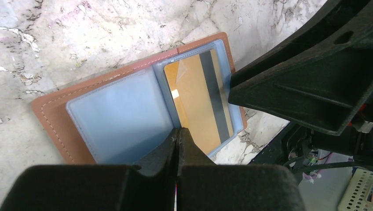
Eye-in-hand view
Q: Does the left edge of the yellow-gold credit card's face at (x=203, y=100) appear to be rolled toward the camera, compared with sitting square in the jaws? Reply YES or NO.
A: YES
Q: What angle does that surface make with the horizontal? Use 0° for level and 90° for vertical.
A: 1°
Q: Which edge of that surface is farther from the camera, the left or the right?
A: The right edge
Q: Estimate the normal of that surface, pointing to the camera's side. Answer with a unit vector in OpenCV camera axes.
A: x=0.61, y=0.06, z=-0.79
